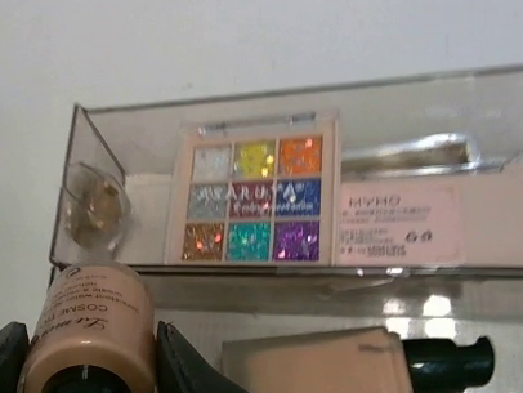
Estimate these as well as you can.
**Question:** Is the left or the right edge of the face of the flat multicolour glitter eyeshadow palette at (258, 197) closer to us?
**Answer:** right

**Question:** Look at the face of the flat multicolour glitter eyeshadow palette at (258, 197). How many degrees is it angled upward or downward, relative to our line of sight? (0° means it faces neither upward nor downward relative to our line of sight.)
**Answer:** up by 25°

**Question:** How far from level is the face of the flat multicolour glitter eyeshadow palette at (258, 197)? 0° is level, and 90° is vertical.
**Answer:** 5°

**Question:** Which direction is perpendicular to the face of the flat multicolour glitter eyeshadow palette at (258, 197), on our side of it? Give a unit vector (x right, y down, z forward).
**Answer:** x=-0.16, y=-0.41, z=-0.90

